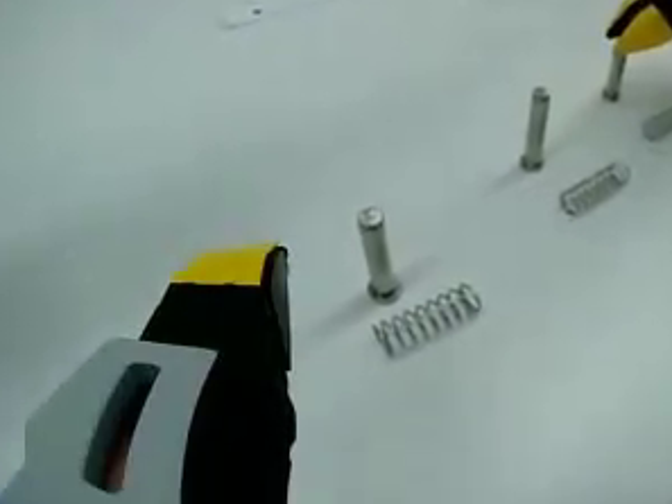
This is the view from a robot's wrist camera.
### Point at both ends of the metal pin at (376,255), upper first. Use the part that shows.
(367,208) and (387,301)

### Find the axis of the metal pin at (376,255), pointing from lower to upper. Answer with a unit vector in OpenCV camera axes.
[-0.15, -0.61, -0.78]

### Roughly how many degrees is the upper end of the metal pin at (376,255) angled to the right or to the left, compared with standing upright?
0°

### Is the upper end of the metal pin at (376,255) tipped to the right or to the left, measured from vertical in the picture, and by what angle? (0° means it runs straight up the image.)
to the left by 12°

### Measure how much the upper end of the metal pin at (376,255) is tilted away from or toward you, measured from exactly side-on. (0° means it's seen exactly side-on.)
toward me by 53°

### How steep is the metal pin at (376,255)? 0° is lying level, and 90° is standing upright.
89°

